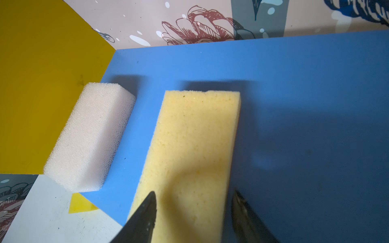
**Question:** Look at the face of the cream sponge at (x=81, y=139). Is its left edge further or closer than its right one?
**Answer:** further

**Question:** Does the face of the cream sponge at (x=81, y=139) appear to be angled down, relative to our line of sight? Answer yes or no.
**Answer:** no

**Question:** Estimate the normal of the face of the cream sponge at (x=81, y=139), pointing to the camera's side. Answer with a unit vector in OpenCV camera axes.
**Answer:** [-0.34, -0.32, -0.88]

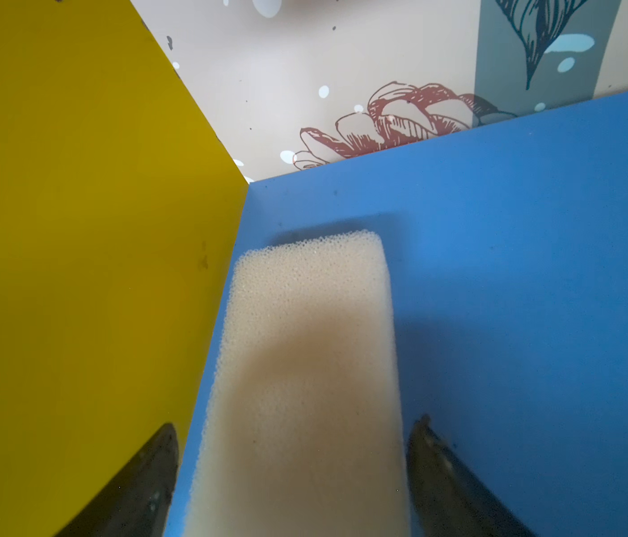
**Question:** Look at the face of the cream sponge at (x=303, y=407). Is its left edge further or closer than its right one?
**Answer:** further

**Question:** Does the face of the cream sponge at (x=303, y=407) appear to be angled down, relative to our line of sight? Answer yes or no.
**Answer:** no

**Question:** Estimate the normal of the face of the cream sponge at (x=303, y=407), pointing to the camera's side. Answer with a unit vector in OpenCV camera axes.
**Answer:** [-0.31, -0.49, -0.82]

